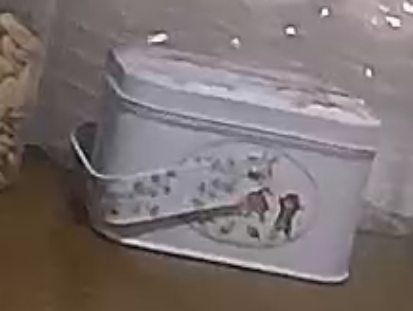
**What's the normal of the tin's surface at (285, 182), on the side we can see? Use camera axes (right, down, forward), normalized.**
(0.21, 0.21, -0.95)

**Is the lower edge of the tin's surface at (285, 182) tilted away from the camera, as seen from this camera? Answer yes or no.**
Yes.

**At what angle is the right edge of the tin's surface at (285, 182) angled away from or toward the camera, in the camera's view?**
Away by 16°.

